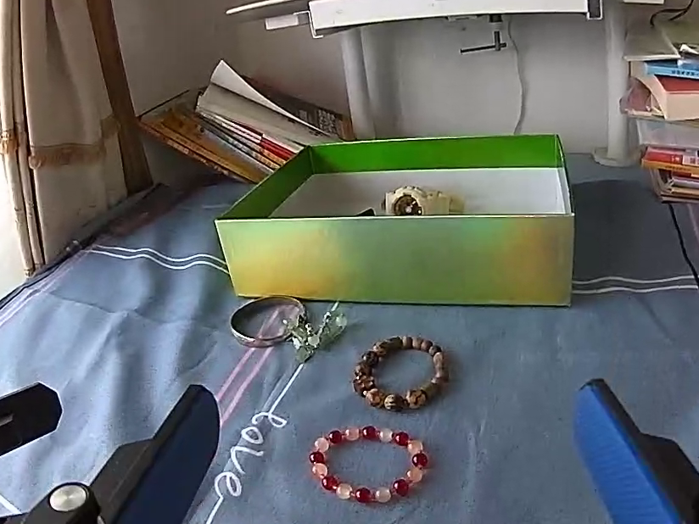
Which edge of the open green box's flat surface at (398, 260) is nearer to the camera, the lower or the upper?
upper
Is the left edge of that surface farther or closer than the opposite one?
farther
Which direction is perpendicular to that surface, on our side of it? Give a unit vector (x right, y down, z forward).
(-0.30, 0.49, -0.82)
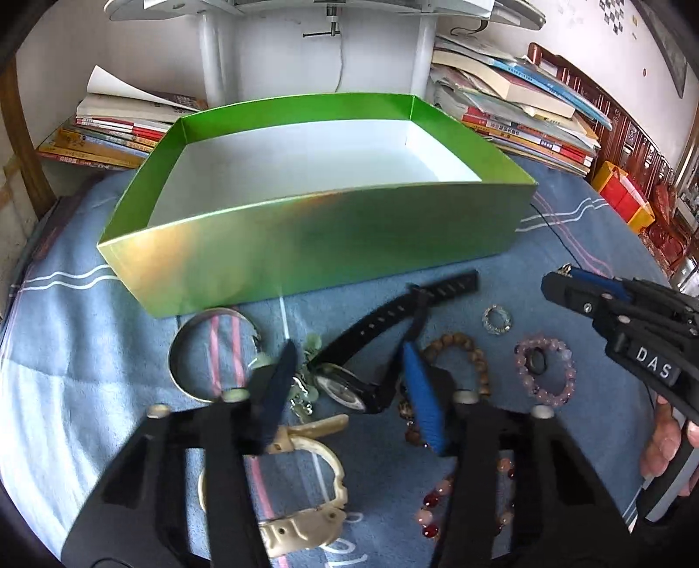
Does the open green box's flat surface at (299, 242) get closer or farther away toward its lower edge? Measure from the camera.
farther away
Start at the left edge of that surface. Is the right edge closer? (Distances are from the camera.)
no
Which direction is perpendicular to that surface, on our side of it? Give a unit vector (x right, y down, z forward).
(0.27, 0.79, -0.55)
